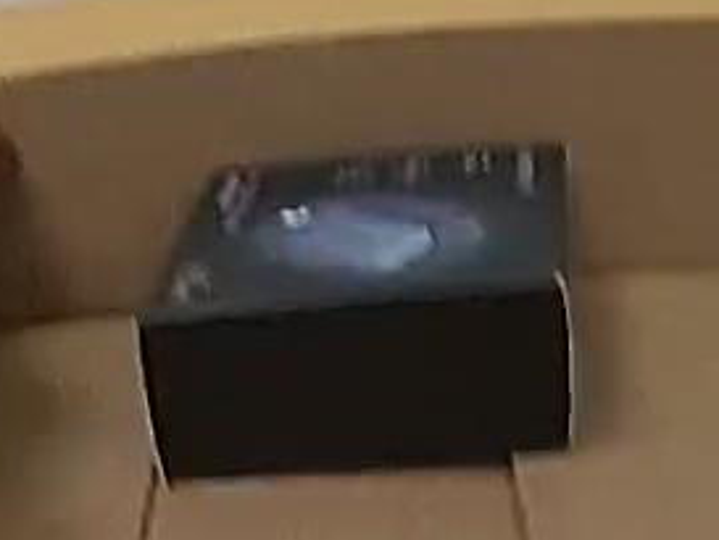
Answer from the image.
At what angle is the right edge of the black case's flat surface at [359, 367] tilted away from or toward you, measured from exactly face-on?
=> Toward by 4 degrees
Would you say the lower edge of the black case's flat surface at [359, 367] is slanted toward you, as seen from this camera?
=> No
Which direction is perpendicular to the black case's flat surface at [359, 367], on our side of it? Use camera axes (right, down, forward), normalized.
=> (-0.07, 0.36, -0.93)
